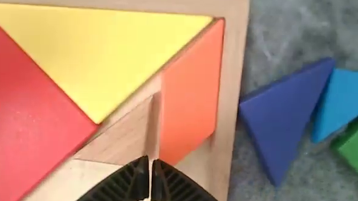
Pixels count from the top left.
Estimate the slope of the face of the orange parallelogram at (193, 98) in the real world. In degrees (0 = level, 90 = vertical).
1 degree
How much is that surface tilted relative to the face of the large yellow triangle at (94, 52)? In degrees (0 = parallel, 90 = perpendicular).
2 degrees
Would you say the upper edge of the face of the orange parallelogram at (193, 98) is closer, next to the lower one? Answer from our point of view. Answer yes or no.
yes
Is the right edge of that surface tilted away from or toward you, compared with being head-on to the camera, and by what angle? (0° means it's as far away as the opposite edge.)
away from me by 7 degrees
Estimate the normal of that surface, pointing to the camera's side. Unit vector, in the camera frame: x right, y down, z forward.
[0.07, 0.19, -0.98]
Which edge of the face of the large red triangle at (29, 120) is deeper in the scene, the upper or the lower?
the lower edge
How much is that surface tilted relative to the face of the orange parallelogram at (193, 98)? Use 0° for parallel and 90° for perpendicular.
2 degrees
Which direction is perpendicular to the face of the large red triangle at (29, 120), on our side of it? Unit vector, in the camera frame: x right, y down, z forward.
[0.05, 0.16, -0.99]
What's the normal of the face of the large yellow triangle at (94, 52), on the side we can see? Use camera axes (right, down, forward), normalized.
[0.07, 0.16, -0.99]
